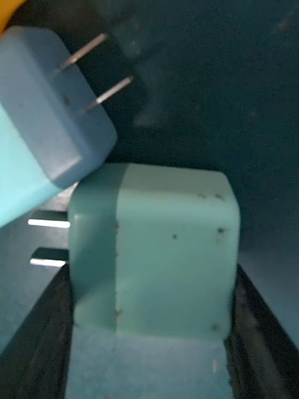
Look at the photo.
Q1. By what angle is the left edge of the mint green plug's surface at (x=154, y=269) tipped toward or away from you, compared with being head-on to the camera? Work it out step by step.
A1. Normal (right, down, forward): x=-0.05, y=0.35, z=-0.93
Result: 3° away

